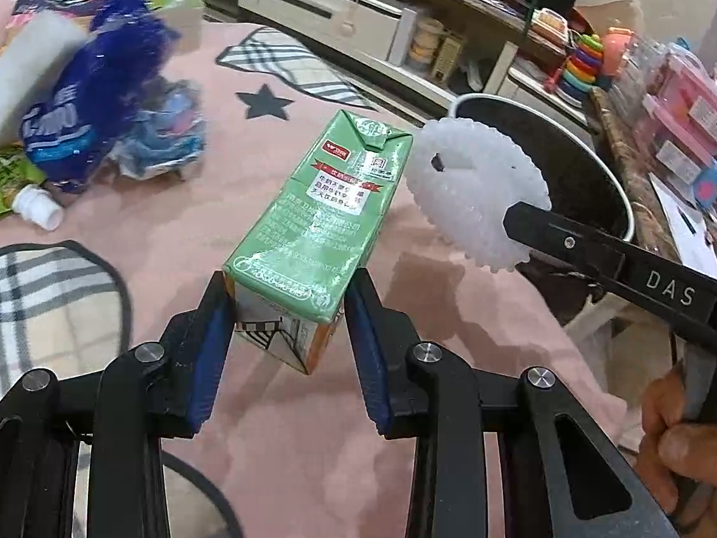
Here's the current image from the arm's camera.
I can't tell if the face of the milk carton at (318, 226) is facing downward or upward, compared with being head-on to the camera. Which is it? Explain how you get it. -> Normal (right, down, forward): [0.22, -0.50, -0.84]
Result: up
